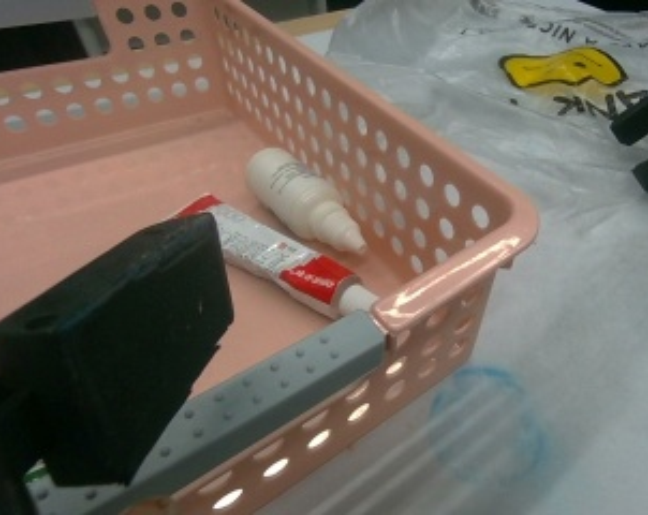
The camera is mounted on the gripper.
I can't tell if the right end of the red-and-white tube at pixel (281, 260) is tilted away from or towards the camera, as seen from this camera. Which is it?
towards
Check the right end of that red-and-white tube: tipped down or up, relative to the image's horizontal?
down
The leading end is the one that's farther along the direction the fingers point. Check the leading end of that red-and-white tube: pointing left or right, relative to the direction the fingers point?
left
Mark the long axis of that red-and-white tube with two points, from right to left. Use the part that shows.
(367, 314) and (187, 199)
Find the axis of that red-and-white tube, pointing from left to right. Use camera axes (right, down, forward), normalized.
[0.68, 0.42, -0.60]
